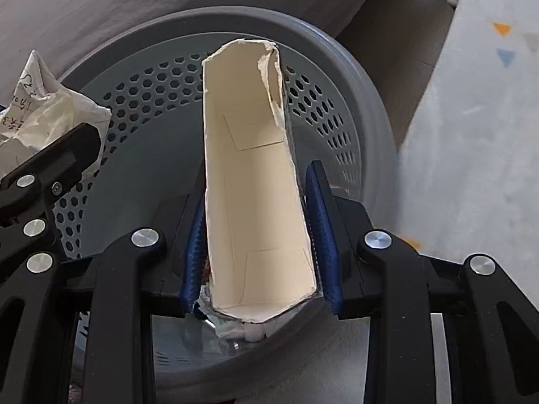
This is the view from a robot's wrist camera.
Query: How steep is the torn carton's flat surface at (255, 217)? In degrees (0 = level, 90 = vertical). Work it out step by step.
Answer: Normal (right, down, forward): x=-0.08, y=-0.32, z=-0.94
Up: x=-0.18, y=-0.35, z=-0.92
Result: 6 degrees
